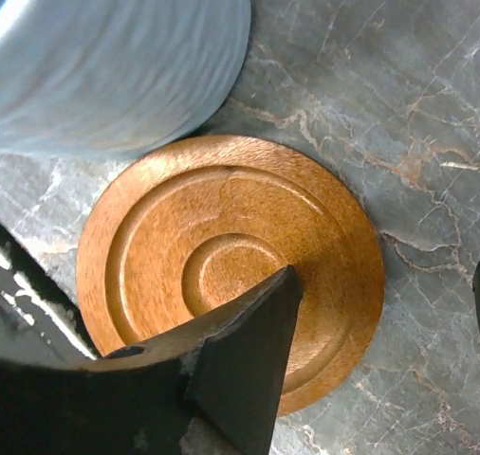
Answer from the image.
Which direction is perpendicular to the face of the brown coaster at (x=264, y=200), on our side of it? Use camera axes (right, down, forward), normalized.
[-0.21, 0.18, -0.96]
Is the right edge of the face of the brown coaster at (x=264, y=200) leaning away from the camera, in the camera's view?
no
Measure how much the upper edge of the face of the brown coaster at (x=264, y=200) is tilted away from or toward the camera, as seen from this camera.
7° toward
